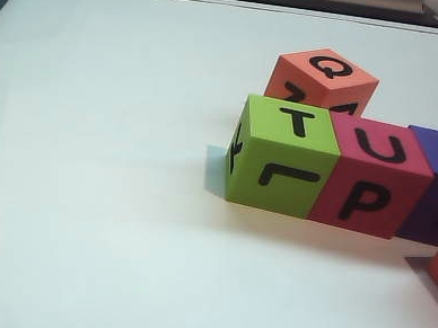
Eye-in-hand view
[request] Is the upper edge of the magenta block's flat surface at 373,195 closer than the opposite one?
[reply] Yes
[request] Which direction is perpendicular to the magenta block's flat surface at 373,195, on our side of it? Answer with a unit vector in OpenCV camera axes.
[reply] (0.01, 0.58, -0.81)
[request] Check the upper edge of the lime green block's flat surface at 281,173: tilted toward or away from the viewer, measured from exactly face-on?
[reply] Toward
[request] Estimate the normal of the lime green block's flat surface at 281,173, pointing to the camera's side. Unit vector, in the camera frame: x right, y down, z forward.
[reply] (0.00, 0.58, -0.82)
